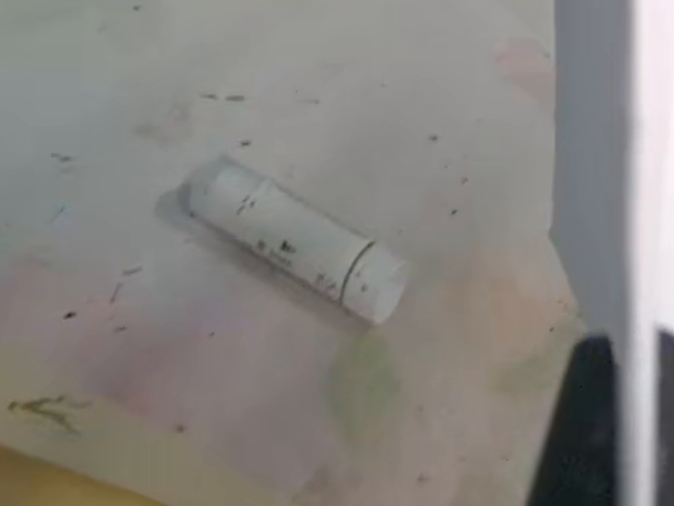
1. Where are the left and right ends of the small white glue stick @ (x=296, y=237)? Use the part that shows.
(x=190, y=174) and (x=399, y=300)
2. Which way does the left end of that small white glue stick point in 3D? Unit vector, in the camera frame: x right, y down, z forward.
x=-0.81, y=-0.46, z=0.36
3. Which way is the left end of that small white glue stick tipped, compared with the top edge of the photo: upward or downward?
upward
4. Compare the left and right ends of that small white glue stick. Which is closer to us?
the right end
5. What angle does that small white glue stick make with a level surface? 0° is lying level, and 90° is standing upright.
1°
